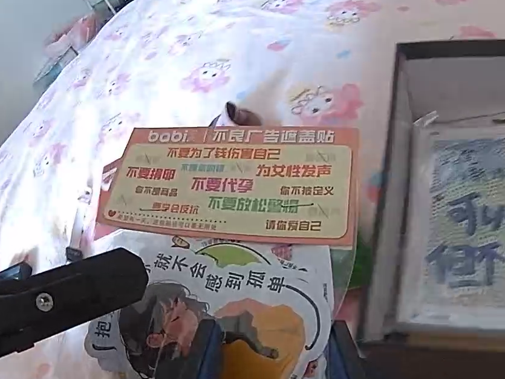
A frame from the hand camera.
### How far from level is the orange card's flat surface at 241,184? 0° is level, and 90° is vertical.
15 degrees

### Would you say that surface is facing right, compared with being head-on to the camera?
No

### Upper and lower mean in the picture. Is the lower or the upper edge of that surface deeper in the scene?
The upper edge

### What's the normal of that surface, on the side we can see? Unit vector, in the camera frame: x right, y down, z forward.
(-0.20, -0.48, -0.85)

